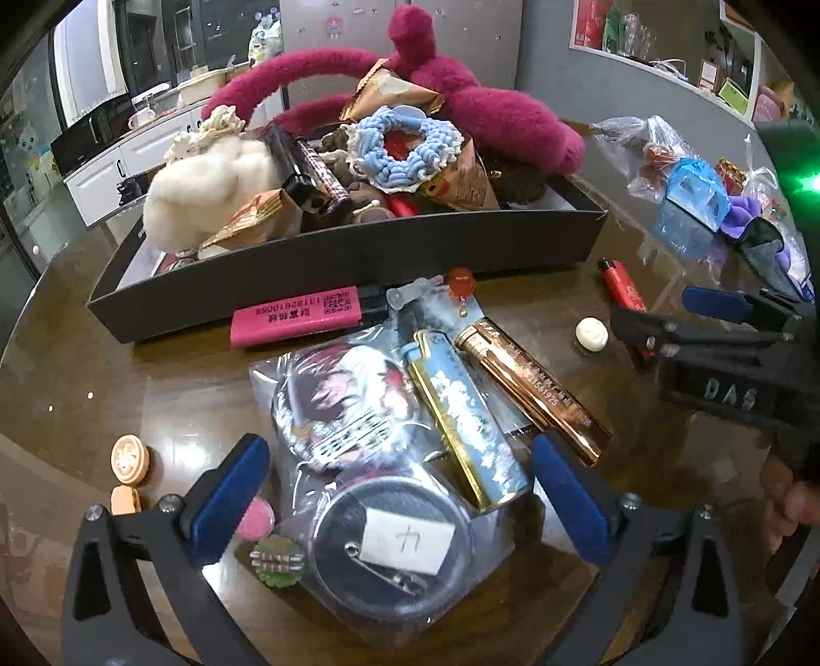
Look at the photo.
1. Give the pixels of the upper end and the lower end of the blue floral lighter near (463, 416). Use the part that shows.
(415, 331) and (509, 501)
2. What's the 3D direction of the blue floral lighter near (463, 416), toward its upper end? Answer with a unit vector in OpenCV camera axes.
x=-0.40, y=-0.73, z=0.55
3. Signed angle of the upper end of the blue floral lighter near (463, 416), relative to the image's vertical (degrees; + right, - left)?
-29
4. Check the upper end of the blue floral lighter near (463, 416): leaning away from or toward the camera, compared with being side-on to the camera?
away
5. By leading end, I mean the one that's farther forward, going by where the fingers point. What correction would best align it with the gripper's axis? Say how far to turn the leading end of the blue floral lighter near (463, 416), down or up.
turn it down by 39°
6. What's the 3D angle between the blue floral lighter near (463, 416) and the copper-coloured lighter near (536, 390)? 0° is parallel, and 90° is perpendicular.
17°
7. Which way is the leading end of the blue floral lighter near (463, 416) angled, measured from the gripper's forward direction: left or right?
left
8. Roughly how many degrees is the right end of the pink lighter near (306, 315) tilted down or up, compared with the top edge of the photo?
up by 11°
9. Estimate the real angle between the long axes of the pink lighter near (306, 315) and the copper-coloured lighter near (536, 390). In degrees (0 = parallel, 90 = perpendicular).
63°
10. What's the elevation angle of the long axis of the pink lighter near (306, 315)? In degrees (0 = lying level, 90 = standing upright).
0°
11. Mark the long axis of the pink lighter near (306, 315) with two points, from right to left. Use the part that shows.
(386, 301) and (228, 331)
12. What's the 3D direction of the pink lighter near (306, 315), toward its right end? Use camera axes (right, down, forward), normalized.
x=0.97, y=-0.17, z=0.17
